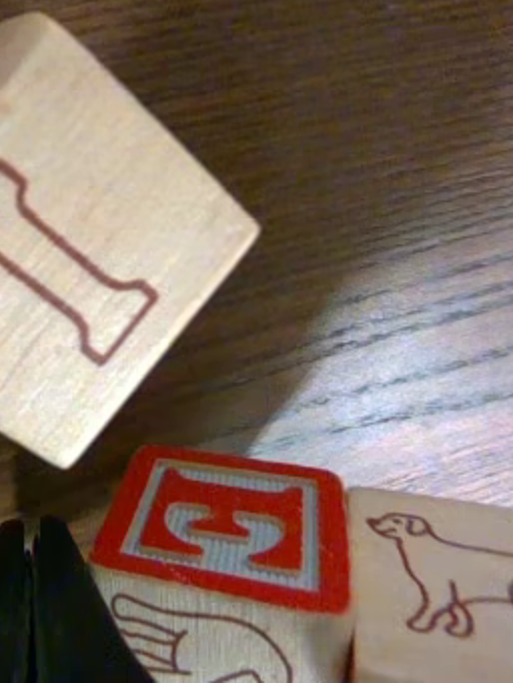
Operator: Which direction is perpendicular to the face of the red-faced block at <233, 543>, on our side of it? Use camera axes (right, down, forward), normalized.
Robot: (0.11, -0.86, -0.50)
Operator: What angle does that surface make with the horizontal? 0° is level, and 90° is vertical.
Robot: 81 deg
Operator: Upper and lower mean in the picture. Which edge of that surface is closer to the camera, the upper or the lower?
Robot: lower
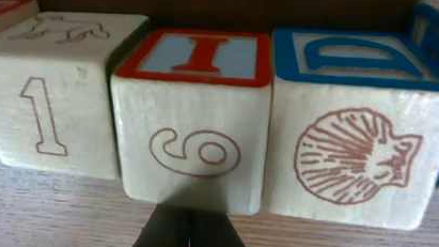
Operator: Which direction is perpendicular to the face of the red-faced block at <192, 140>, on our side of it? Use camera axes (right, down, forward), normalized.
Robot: (-0.13, 0.54, -0.83)
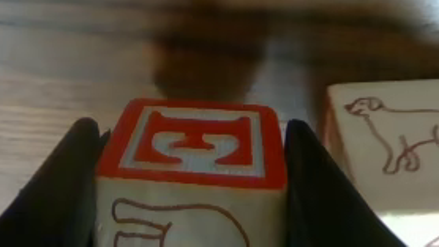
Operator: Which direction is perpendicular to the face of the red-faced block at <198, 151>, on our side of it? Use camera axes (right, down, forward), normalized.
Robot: (0.06, -0.81, -0.58)
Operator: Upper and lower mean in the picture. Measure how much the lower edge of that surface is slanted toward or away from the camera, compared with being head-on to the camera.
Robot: 52 deg toward
